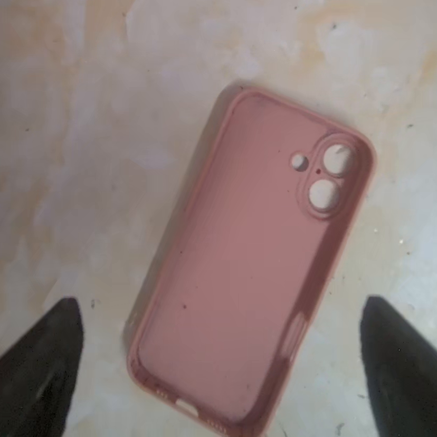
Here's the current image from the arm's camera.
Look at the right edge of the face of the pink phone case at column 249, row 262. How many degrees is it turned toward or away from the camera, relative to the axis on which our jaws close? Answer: 7 deg toward the camera
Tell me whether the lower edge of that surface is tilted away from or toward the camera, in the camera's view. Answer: away from the camera
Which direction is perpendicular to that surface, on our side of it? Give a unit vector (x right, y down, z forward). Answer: [-0.12, 0.21, -0.97]
